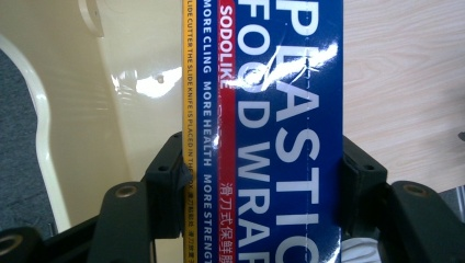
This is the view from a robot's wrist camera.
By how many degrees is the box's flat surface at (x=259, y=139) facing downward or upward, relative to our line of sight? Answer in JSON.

{"direction": "down", "degrees": 3}

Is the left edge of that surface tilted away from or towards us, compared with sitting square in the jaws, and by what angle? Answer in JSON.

{"direction": "towards", "degrees": 4}

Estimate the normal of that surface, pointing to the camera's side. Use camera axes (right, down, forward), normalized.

(0.06, 0.02, -1.00)

